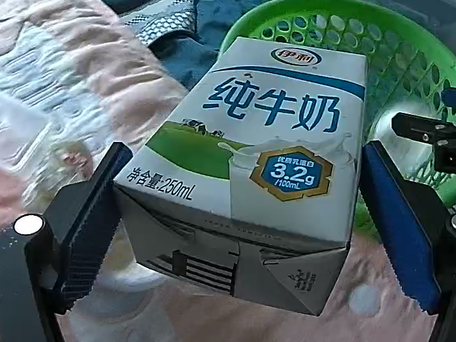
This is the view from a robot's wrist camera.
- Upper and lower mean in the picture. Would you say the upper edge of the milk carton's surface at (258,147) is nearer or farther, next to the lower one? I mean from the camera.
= Farther
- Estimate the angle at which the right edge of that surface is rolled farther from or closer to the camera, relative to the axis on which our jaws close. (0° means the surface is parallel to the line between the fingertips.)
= Farther by 1 degree
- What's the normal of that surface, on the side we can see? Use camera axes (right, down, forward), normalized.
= x=0.01, y=-0.69, z=-0.72
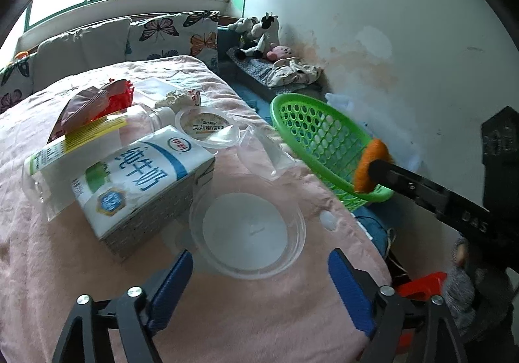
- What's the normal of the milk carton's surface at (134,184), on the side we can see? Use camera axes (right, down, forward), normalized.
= x=0.30, y=-0.67, z=-0.67
